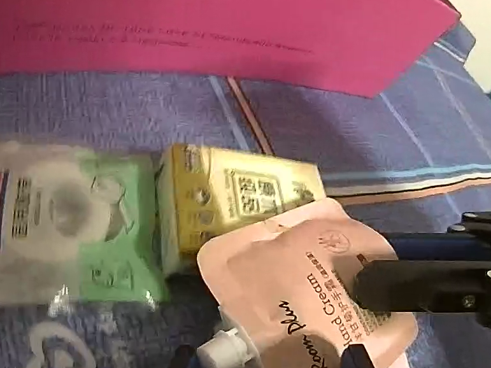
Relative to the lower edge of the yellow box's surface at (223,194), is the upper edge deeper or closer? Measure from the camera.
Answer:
deeper
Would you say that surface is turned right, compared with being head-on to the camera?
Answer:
yes
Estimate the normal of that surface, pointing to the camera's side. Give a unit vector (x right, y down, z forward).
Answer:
[0.38, -0.58, -0.72]
